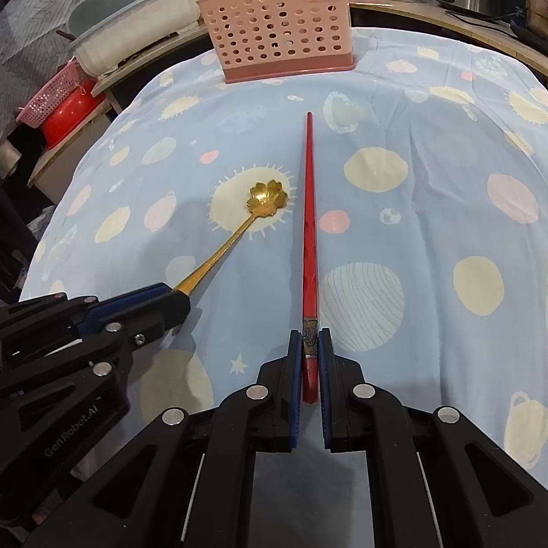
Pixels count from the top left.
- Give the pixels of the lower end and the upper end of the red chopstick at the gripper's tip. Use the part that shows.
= (310, 402) and (309, 112)
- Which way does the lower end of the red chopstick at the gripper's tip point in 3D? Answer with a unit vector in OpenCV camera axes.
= x=-0.06, y=0.88, z=-0.48
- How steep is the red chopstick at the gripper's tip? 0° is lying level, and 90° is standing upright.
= 2°.
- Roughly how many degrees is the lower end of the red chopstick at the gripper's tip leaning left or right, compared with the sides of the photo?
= 0°.
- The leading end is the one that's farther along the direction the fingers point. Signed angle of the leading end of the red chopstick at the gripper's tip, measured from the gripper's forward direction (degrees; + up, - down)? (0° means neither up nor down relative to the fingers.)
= 46
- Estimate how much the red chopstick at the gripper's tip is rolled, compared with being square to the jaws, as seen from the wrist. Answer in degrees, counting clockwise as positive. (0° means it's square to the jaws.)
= -1
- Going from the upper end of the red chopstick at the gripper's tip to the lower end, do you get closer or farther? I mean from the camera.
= Closer.
